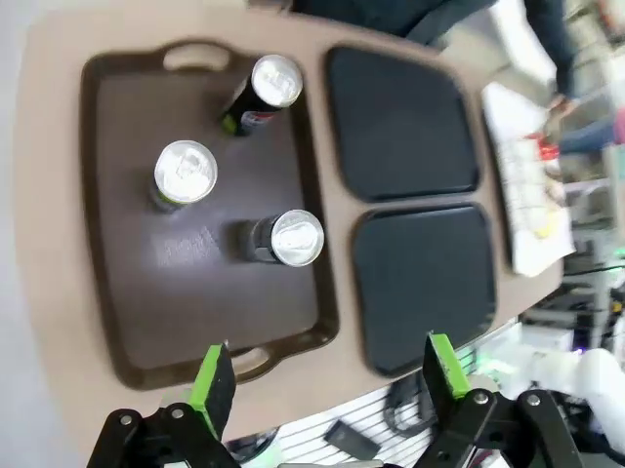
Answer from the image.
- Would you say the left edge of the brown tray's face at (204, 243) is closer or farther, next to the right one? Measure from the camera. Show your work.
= Normal (right, down, forward): x=0.47, y=-0.04, z=-0.88
Result: closer
